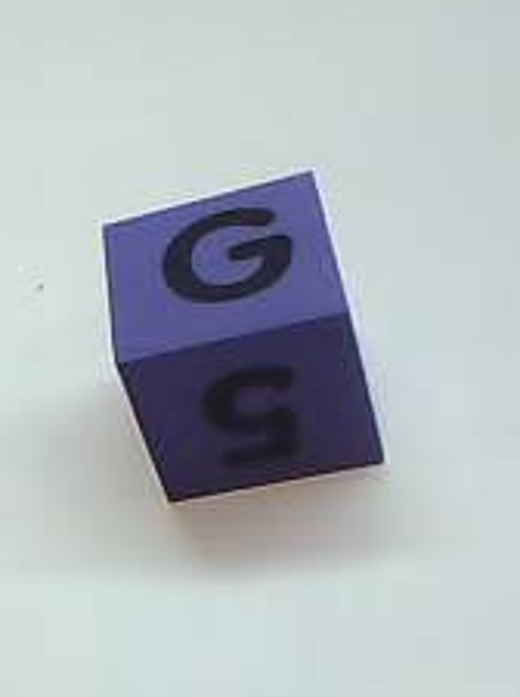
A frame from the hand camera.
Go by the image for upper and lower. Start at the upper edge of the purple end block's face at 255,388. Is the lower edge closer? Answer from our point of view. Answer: No.
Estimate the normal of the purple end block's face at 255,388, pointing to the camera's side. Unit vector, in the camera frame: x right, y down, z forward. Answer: (0.14, 0.68, -0.72)
